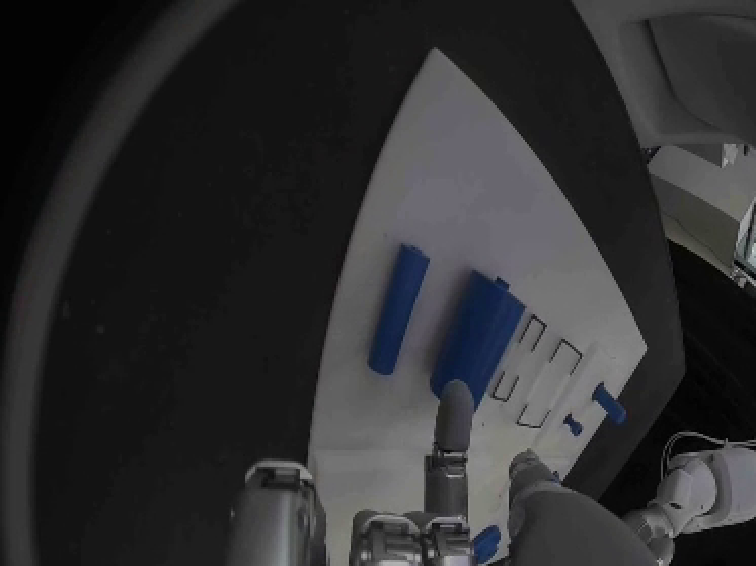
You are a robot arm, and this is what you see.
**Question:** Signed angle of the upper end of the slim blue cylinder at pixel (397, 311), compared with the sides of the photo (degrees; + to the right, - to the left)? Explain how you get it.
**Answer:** Ends: upper (417, 249); lower (379, 373)
Result: 17

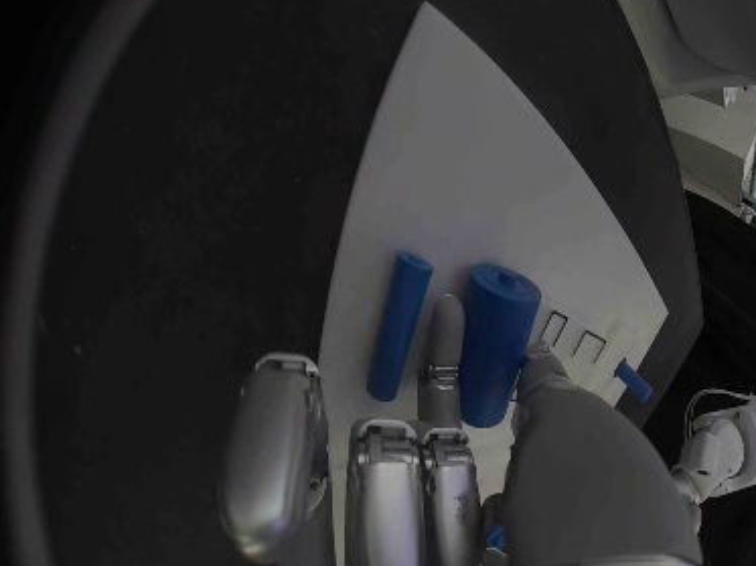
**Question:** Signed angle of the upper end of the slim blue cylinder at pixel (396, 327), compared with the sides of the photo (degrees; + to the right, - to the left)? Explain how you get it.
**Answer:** Ends: upper (415, 255); lower (380, 400)
Result: 14

